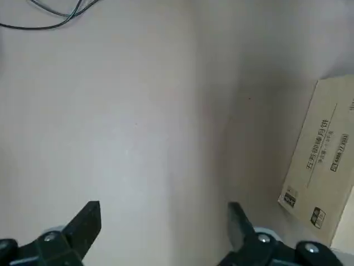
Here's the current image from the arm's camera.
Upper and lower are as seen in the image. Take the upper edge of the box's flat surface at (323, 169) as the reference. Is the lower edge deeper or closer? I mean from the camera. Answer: Closer
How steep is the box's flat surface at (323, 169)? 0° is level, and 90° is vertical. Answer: 87 degrees
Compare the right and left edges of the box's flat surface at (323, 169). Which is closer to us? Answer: Right
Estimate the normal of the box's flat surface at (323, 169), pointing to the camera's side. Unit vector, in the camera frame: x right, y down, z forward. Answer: [-0.97, -0.25, 0.00]
